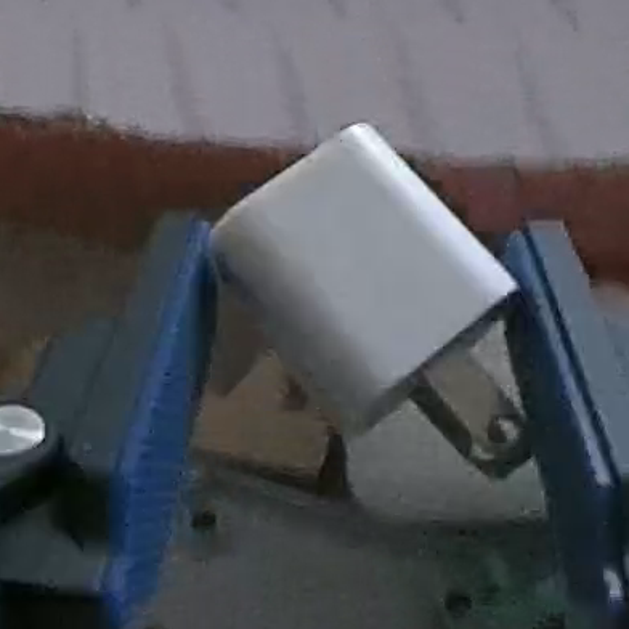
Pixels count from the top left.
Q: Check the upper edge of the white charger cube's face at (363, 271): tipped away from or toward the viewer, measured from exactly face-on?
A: Away from the viewer.
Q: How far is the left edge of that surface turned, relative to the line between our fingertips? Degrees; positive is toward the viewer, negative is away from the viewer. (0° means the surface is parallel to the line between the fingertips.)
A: -1
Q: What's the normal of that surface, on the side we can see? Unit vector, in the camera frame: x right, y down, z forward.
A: (-0.04, -0.28, -0.96)
